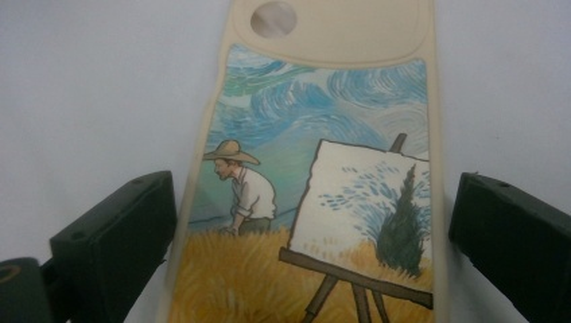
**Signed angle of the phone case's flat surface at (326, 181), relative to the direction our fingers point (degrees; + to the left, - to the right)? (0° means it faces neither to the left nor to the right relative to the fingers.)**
3

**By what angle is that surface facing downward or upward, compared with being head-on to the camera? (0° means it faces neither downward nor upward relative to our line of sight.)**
18° up

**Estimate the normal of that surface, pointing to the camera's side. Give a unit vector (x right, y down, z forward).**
(-0.03, -0.37, -0.93)

